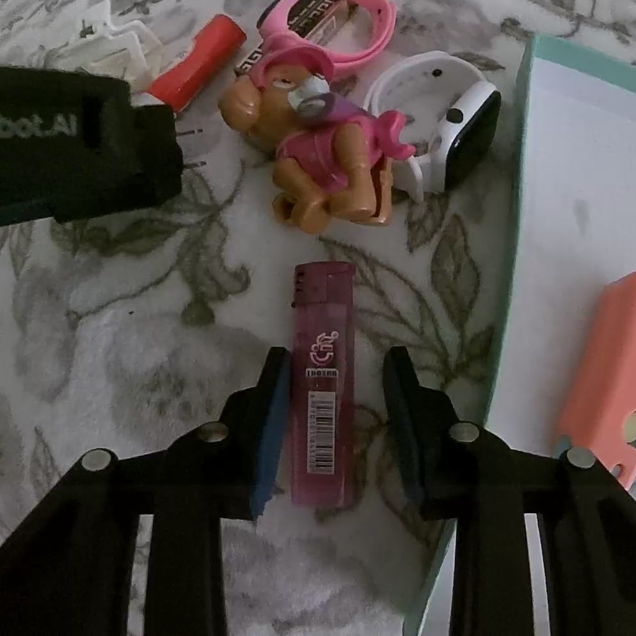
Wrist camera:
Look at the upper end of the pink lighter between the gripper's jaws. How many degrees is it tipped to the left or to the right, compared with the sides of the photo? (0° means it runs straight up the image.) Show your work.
Ends: upper (325,261); lower (320,507)
Result: 1 deg right.
